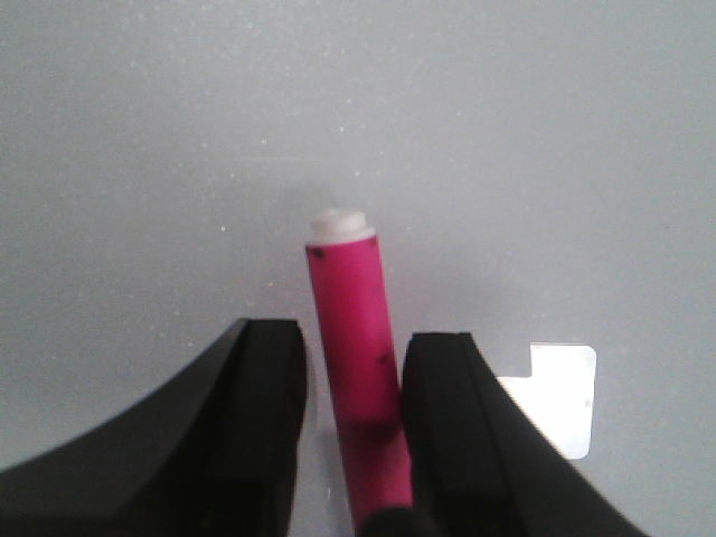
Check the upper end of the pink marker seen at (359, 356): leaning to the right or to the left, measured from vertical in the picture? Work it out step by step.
Ends: upper (335, 208); lower (386, 523)
Result: to the left
